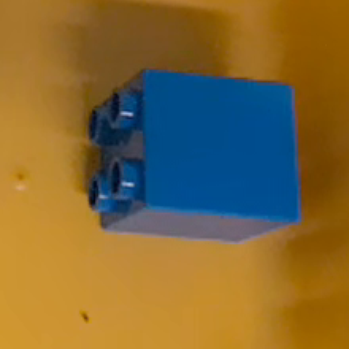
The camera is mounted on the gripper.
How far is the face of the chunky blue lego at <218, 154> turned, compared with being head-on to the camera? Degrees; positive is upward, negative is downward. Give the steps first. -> Normal (right, down, forward): (0.35, -0.19, -0.92)
Result: 13
